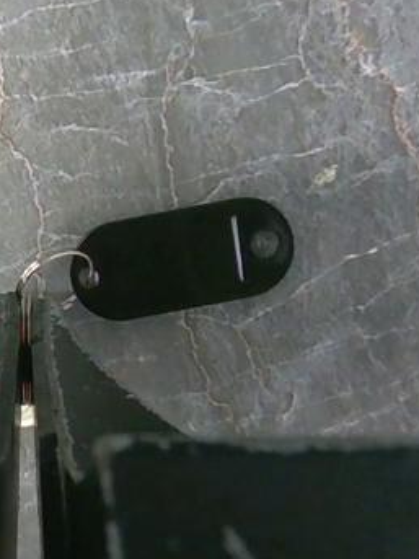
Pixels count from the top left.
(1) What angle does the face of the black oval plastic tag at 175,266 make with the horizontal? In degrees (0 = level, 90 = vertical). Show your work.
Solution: Normal (right, down, forward): [0.19, 0.28, -0.94]
Up: [0.19, 0.33, -0.93]
Result: 3 degrees
